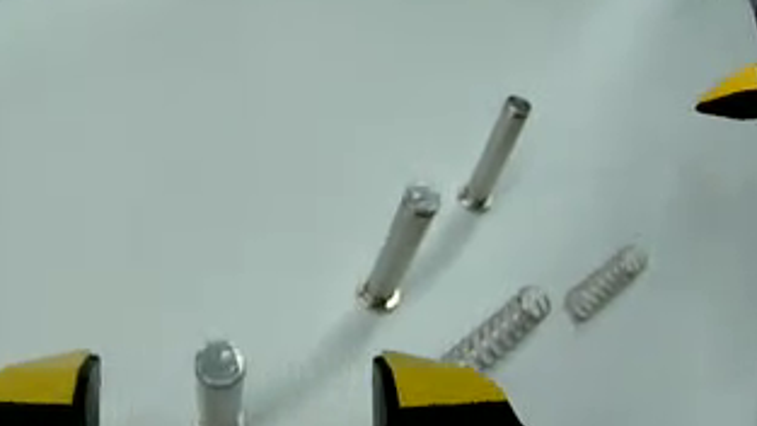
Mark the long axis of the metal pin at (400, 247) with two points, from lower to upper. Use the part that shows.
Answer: (372, 308) and (425, 186)
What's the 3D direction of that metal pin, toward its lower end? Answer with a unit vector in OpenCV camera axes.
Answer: x=-0.22, y=0.65, z=0.73
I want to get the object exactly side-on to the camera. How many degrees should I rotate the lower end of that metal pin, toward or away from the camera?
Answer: turn it toward the camera by 51 degrees
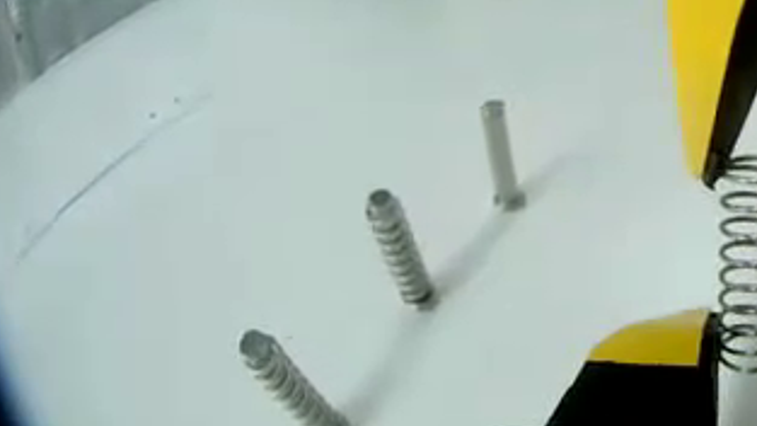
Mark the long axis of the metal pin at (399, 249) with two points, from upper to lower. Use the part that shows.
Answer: (376, 190) and (425, 306)
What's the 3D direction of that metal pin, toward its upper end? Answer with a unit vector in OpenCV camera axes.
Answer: x=-0.29, y=-0.74, z=-0.60
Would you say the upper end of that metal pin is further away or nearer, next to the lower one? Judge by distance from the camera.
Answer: nearer
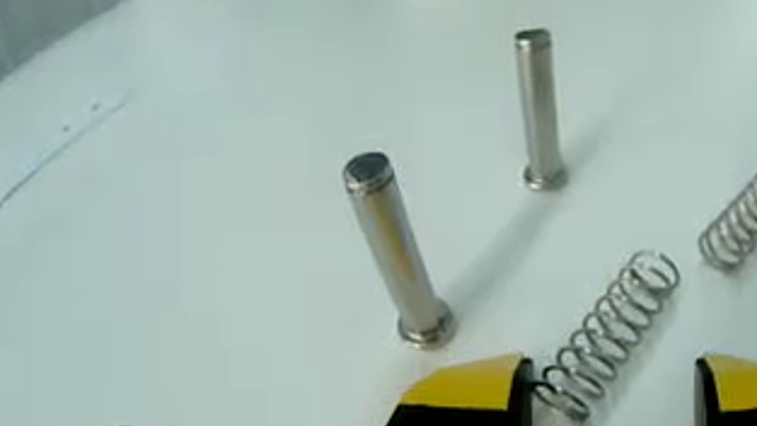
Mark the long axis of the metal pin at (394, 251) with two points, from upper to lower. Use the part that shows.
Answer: (360, 154) and (434, 345)
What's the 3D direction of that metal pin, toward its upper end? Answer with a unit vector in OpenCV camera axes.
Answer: x=-0.27, y=-0.74, z=-0.62
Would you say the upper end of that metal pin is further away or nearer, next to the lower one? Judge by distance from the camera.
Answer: nearer
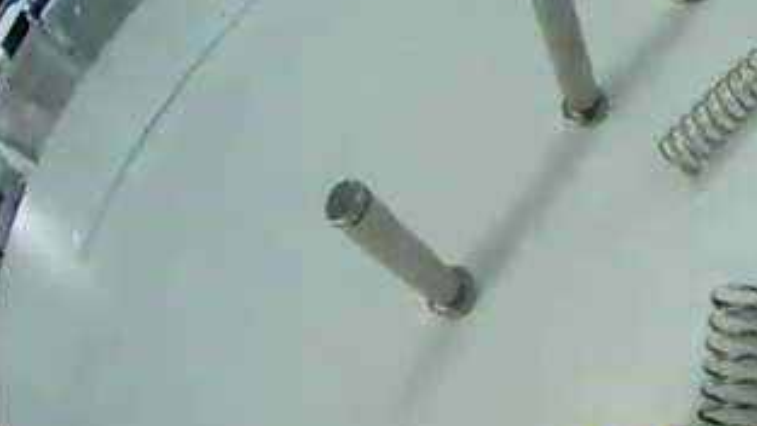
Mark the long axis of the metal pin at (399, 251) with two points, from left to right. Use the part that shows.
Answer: (331, 190) and (470, 307)
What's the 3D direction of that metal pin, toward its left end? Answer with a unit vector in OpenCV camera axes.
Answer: x=-0.54, y=-0.46, z=-0.70
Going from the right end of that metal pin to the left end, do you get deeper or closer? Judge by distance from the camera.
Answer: closer
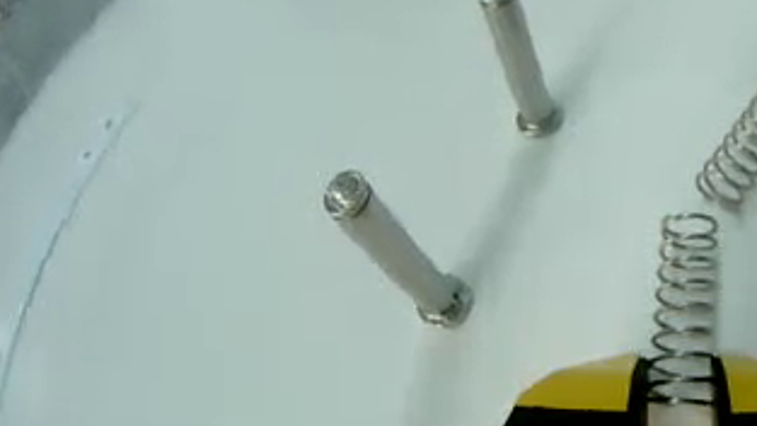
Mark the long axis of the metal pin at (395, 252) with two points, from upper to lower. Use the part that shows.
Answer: (332, 180) and (464, 319)
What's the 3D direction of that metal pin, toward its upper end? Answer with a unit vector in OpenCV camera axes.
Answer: x=-0.48, y=-0.54, z=-0.69
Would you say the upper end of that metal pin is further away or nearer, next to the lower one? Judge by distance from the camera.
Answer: nearer
